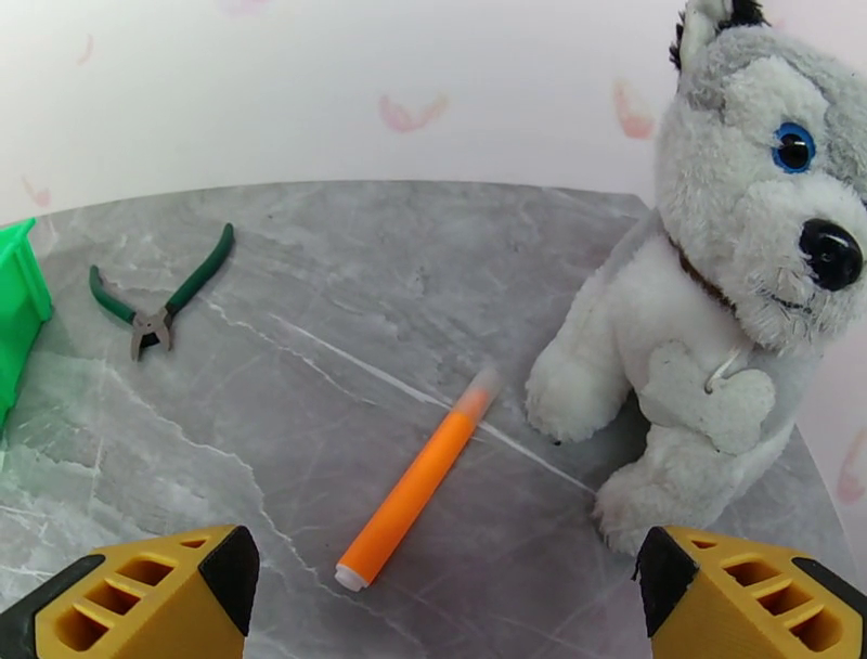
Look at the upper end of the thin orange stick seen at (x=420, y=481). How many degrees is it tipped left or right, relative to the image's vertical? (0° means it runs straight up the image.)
35° right
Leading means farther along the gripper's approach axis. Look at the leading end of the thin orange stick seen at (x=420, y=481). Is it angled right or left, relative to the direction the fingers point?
Right
